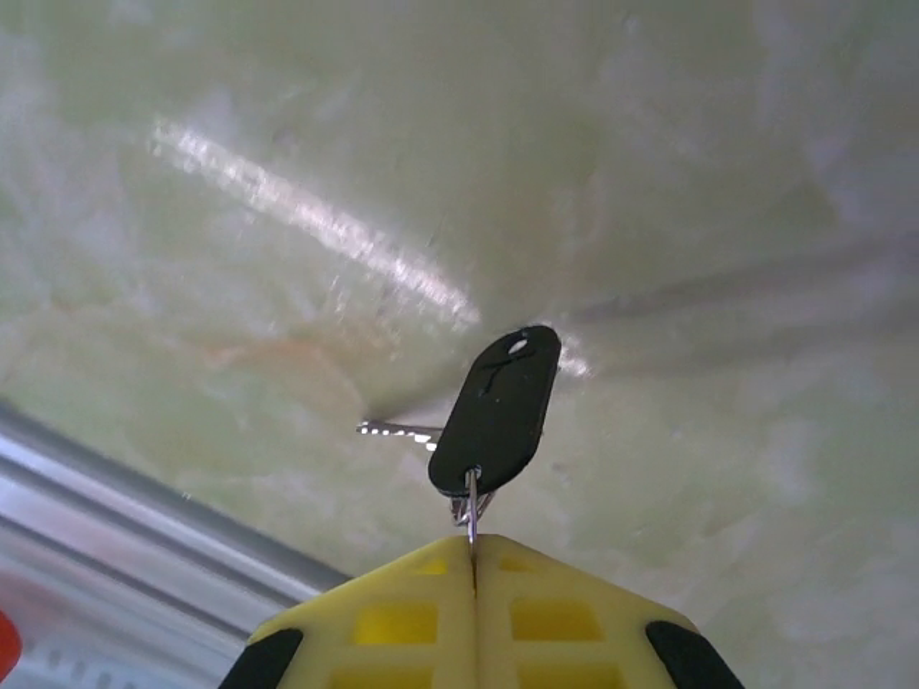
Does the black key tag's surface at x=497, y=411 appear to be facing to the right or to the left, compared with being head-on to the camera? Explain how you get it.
Normal (right, down, forward): (-0.42, -0.80, -0.43)
Result: to the left
